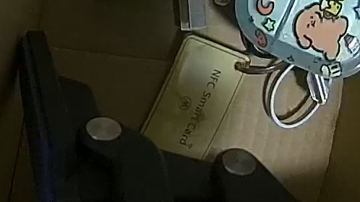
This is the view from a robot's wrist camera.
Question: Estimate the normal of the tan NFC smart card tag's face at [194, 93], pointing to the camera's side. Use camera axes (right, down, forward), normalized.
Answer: [0.26, 0.24, -0.94]

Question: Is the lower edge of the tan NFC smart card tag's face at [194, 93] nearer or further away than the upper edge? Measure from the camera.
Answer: Further away

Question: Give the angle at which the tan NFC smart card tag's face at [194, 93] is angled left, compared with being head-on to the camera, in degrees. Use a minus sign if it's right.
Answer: -17

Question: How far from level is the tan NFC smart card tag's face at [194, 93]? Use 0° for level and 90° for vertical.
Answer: 12°

